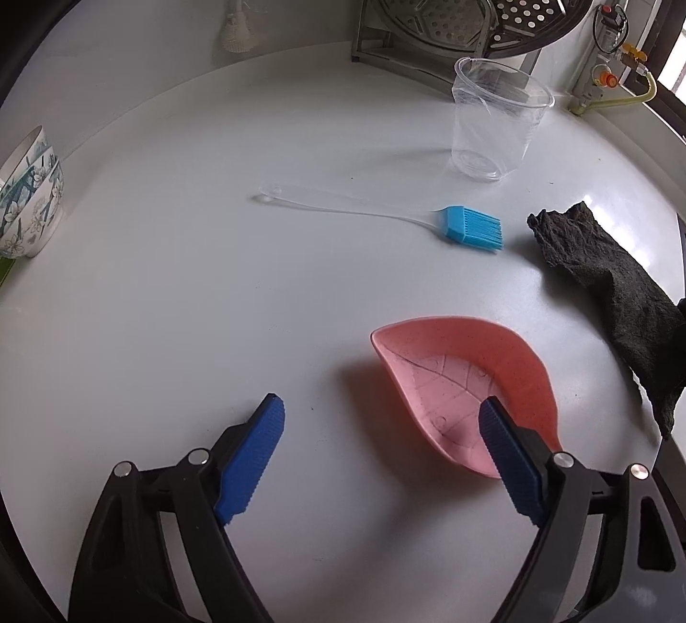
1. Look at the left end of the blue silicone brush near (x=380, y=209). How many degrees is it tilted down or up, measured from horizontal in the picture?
Up by 10 degrees.
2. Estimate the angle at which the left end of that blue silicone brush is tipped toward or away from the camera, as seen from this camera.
Away by 5 degrees.
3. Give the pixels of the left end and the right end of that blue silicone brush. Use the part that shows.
(x=255, y=194) and (x=504, y=238)
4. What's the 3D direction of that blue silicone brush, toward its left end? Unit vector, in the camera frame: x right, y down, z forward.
(-0.97, -0.19, 0.13)
